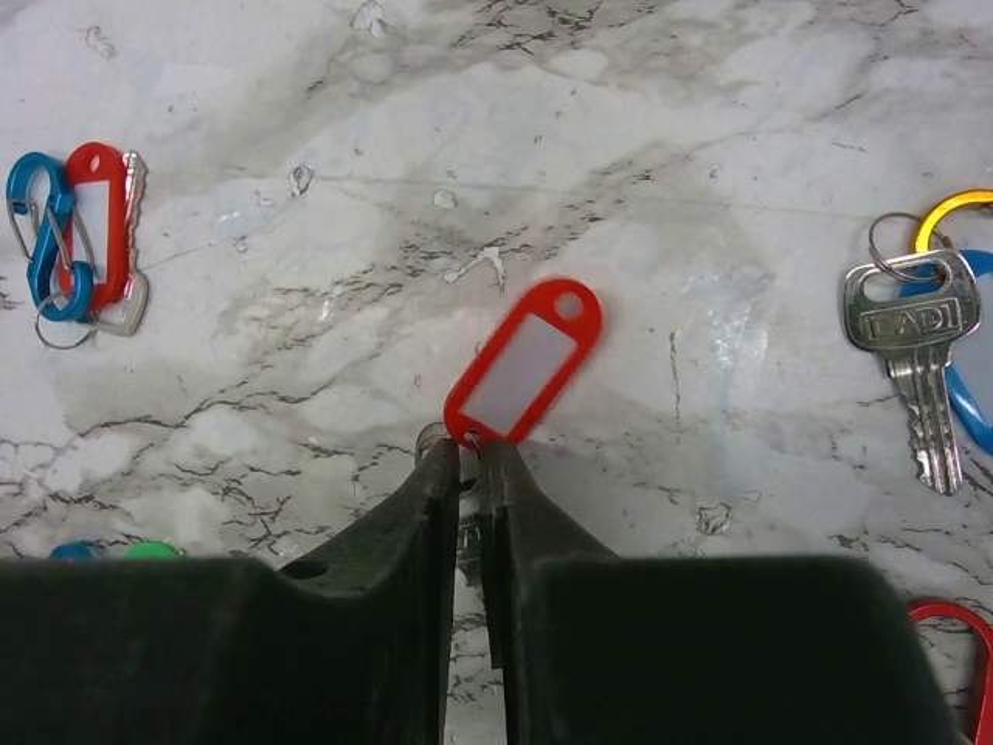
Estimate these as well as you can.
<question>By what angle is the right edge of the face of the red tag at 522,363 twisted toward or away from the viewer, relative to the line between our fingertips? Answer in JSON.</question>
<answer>{"direction": "toward", "degrees": 12}</answer>
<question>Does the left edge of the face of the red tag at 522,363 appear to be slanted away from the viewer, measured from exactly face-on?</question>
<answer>Yep</answer>
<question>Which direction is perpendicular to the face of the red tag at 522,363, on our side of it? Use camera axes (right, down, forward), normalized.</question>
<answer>[-0.19, -0.01, -0.98]</answer>
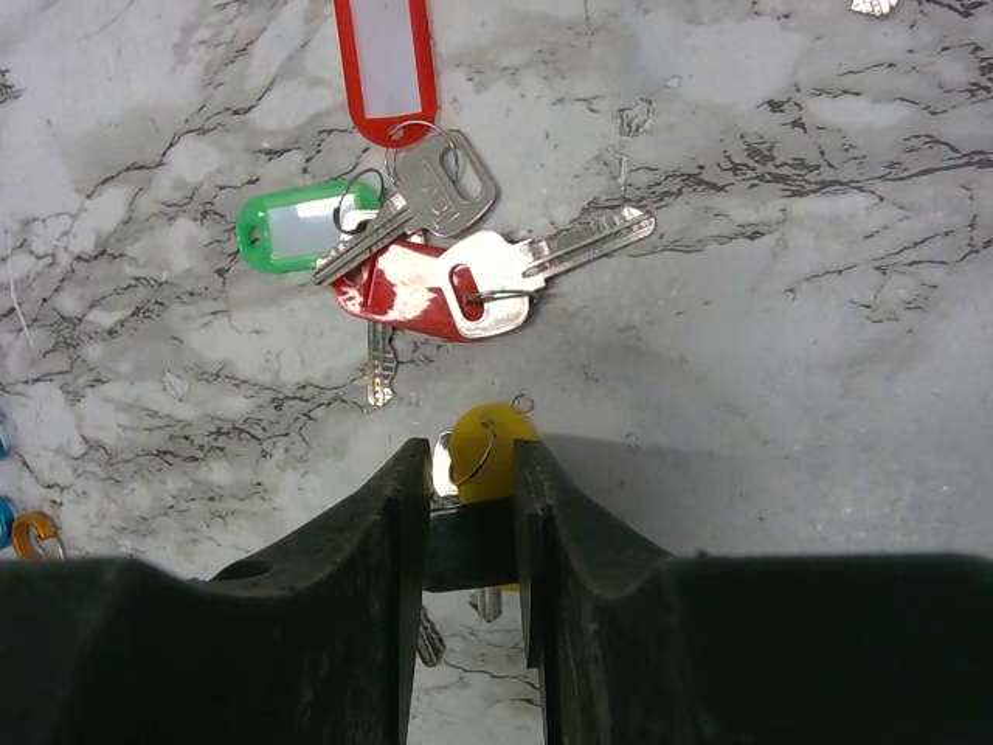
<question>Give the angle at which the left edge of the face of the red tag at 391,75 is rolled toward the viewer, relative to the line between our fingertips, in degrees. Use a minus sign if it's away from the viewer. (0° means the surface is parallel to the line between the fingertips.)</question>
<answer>-7</answer>
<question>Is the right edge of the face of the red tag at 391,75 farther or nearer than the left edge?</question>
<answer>Nearer</answer>
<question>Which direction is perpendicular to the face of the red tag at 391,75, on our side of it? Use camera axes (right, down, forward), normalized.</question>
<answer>[-0.11, 0.09, -0.99]</answer>
